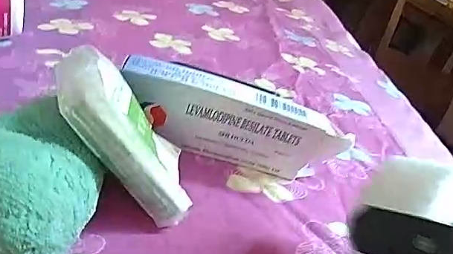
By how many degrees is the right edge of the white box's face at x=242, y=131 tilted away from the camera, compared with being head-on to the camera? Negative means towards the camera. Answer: -3
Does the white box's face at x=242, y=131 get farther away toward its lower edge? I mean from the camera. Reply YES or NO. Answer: YES
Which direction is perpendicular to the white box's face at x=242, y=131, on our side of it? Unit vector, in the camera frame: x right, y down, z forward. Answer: x=-0.07, y=0.59, z=-0.81
